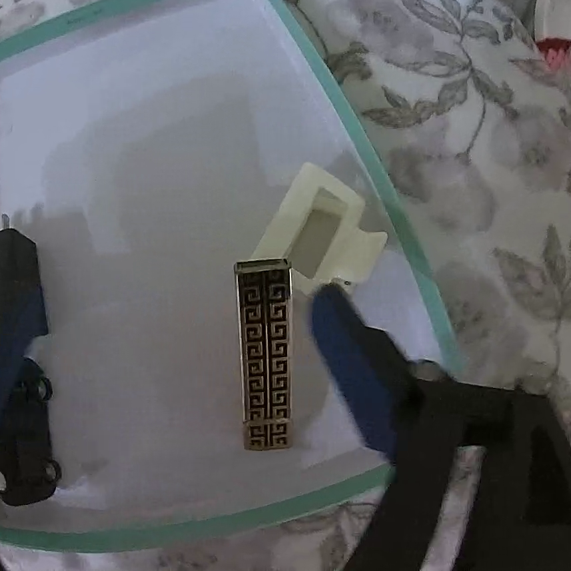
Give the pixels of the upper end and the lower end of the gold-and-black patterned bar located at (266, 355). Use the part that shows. (261, 260) and (267, 449)
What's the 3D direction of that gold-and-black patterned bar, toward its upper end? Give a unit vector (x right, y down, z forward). (-0.06, -0.97, -0.25)
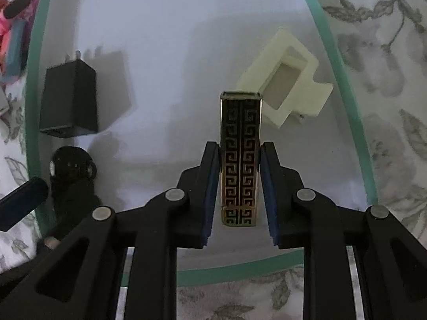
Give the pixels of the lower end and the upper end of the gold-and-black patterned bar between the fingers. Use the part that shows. (239, 226) and (239, 92)
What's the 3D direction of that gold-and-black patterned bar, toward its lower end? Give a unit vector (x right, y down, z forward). (0.02, 0.92, 0.39)
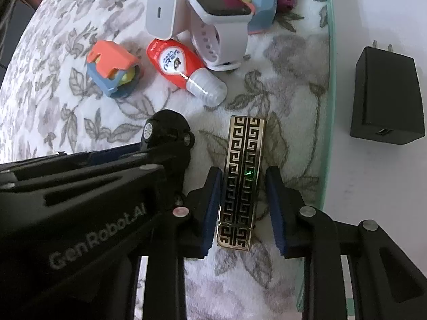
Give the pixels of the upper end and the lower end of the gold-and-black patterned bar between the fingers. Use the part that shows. (249, 116) and (232, 249)
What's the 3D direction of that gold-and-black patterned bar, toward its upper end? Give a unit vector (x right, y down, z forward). (0.13, -0.99, -0.08)
